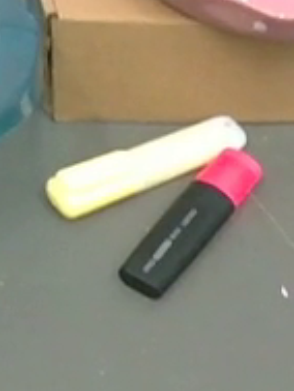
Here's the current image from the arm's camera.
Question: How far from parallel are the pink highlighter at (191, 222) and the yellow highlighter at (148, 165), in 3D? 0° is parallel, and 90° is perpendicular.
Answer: 21°.

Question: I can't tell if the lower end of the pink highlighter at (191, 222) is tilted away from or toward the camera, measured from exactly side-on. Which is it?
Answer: Toward.

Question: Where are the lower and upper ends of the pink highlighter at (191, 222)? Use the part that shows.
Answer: (132, 289) and (250, 155)

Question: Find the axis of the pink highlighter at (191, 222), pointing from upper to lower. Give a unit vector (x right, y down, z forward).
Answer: [-0.57, 0.59, -0.57]

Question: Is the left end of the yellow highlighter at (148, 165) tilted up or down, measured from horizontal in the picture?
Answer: Down.

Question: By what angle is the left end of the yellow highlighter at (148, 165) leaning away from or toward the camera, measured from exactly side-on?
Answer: Toward by 30°.

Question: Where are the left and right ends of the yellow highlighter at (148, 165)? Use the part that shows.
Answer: (50, 202) and (243, 129)

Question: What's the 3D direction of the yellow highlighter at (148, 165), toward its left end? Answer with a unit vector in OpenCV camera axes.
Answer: [-0.81, 0.35, -0.47]

